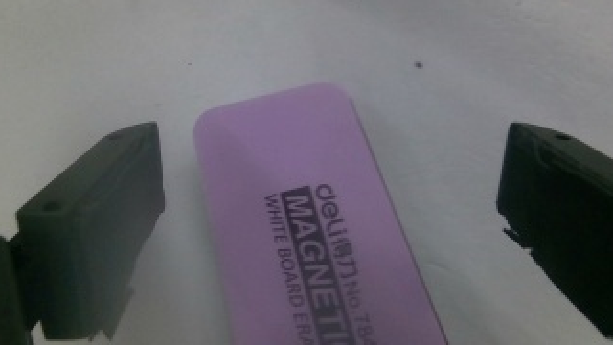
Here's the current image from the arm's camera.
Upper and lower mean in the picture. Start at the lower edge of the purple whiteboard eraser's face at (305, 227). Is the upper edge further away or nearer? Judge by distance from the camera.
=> Further away
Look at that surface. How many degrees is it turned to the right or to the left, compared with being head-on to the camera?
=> 1° to the left
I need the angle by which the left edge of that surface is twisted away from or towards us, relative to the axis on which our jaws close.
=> 3° away from us
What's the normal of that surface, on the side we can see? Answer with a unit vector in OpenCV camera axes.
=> x=-0.01, y=-0.32, z=-0.95
